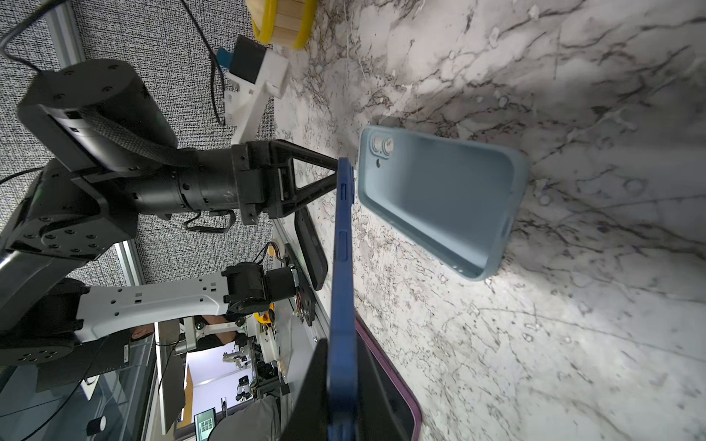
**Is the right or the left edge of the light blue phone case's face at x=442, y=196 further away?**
left

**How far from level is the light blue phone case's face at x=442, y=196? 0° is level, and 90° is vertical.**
0°

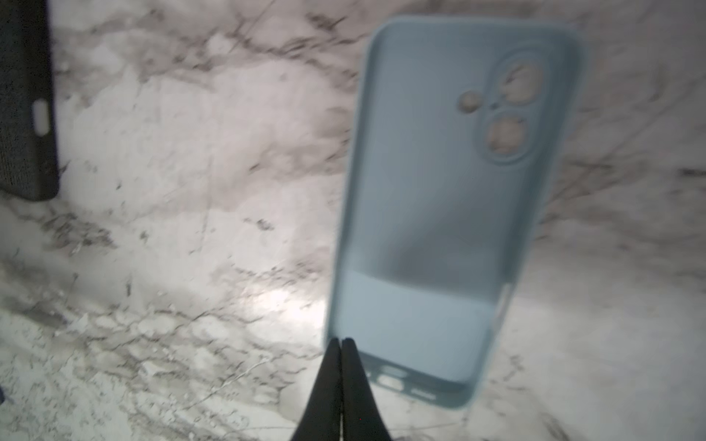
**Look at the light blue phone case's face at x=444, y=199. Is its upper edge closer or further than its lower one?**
closer

